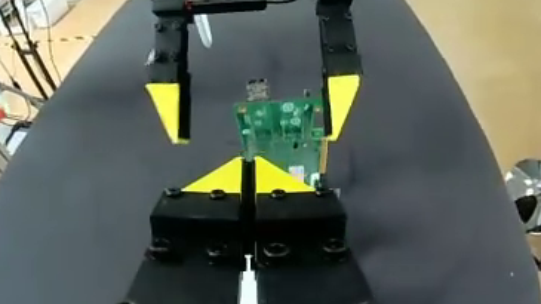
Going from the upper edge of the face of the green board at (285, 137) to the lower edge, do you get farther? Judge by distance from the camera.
Yep.
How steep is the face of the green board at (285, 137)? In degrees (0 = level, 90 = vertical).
89°.
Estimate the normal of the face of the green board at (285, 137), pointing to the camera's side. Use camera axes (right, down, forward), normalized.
[0.03, 0.79, -0.61]
